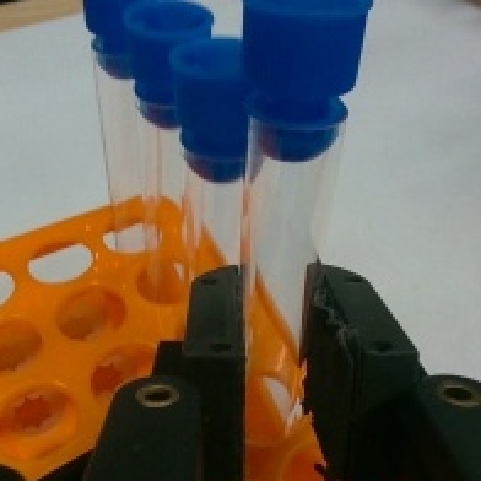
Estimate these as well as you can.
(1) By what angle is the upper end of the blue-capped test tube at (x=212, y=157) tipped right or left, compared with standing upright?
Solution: 0°
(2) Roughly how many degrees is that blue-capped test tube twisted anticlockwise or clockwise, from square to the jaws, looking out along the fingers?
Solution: clockwise by 2°
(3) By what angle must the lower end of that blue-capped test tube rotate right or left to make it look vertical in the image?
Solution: turn it right by 1°
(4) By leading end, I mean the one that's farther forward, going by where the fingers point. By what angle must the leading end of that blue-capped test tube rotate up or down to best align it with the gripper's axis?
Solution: turn it up by 61°
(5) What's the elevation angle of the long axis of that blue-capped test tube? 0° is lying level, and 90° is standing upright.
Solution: 87°
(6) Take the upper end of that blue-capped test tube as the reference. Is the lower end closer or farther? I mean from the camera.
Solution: farther
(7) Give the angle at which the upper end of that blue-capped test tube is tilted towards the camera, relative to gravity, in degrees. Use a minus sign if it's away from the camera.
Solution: -3
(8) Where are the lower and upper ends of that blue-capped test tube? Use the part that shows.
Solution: (x=211, y=266) and (x=213, y=37)
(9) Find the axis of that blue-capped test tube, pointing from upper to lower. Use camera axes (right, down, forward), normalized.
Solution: (-0.04, 0.76, 0.65)
